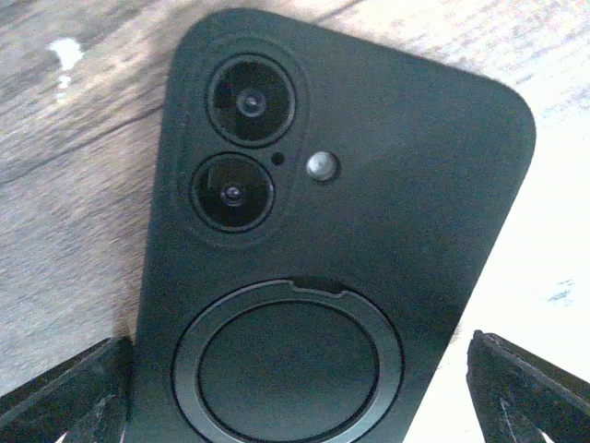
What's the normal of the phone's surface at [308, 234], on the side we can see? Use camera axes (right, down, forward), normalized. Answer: x=0.08, y=0.32, z=-0.94
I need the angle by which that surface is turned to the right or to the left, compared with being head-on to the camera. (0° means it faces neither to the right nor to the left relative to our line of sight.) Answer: 7° to the right
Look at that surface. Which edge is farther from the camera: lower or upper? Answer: The lower edge
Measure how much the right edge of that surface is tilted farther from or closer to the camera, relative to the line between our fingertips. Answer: 5° farther from the camera
